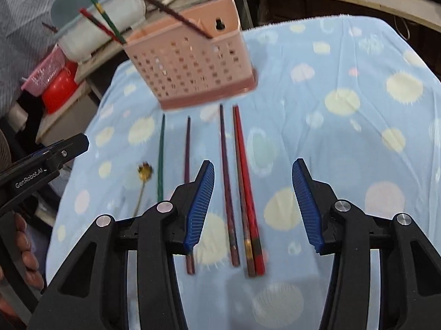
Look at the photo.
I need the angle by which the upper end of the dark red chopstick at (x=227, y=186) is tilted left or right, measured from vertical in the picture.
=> left by 5°
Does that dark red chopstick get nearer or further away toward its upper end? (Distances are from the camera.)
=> further away
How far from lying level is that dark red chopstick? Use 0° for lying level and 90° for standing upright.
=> 1°
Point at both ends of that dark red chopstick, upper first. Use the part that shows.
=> (x=221, y=104) and (x=236, y=266)
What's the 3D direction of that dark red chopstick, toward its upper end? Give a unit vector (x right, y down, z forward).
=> x=-0.05, y=-0.84, z=0.54
